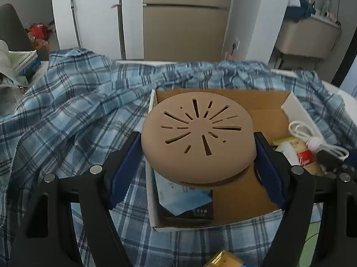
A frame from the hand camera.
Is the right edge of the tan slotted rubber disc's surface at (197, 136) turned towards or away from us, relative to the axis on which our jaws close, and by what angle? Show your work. Normal (right, down, forward): [-0.06, -0.63, -0.78]
Line between the fingertips: [1.00, 0.02, -0.09]
Result: 0 degrees
